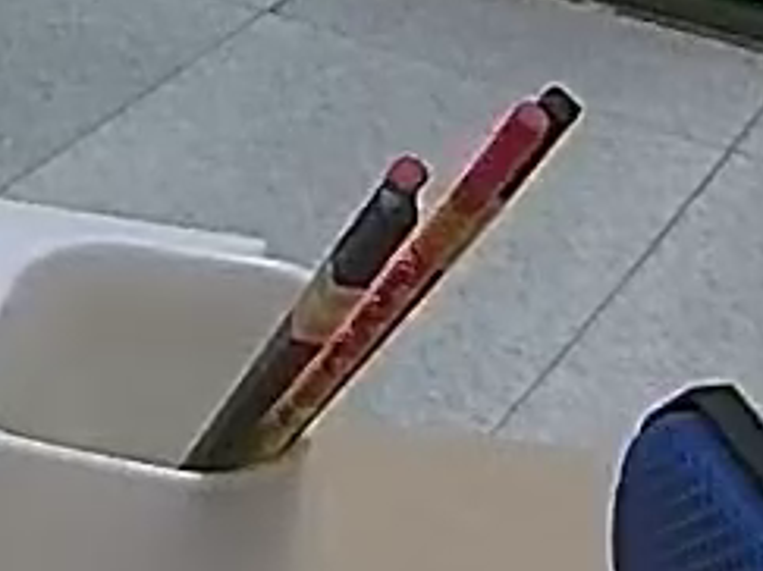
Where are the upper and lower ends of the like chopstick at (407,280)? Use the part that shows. (562,88) and (246,467)
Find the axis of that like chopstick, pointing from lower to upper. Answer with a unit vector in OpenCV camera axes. (0.47, -0.57, -0.67)
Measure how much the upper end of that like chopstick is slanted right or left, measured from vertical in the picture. right by 40°
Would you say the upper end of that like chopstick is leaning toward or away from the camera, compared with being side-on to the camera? toward the camera
